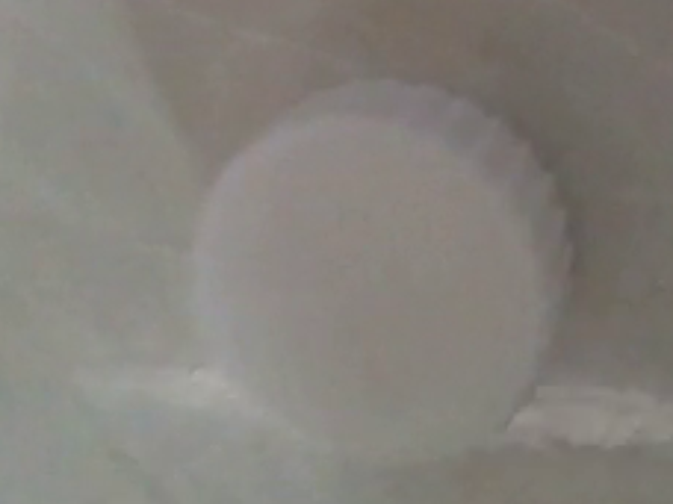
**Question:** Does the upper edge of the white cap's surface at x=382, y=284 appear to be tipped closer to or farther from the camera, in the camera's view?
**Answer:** closer

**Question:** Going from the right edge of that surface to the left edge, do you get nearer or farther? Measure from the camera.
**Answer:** farther

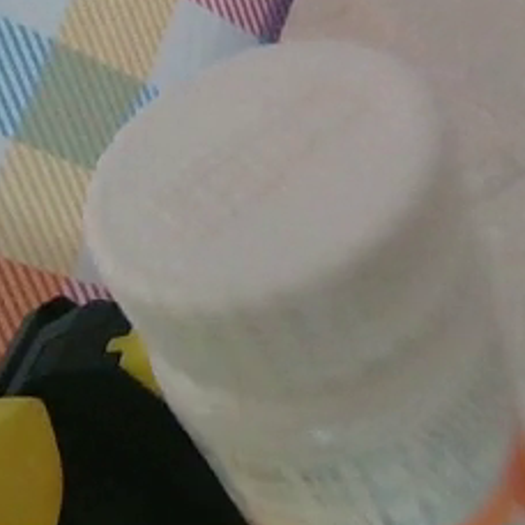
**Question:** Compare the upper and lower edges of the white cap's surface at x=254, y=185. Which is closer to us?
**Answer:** lower

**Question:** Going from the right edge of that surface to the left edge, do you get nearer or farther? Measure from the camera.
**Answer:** farther

